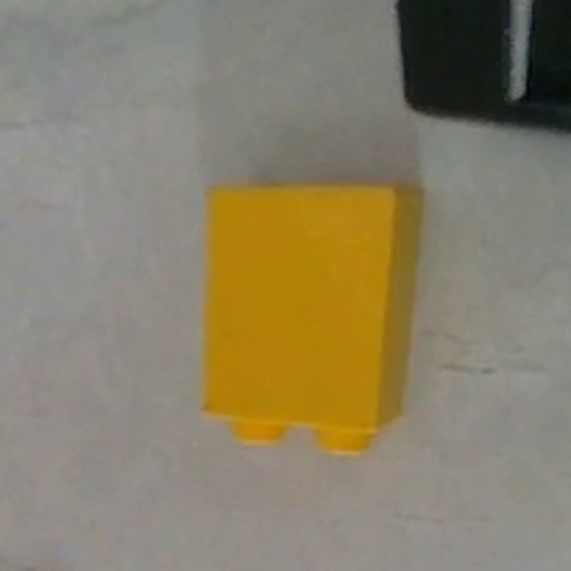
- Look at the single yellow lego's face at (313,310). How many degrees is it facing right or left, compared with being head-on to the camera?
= 20 degrees left
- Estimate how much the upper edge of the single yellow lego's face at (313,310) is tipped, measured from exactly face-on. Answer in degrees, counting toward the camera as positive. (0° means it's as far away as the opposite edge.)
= 4
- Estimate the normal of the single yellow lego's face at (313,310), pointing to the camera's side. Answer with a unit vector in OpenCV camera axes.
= [-0.37, 0.04, -0.93]
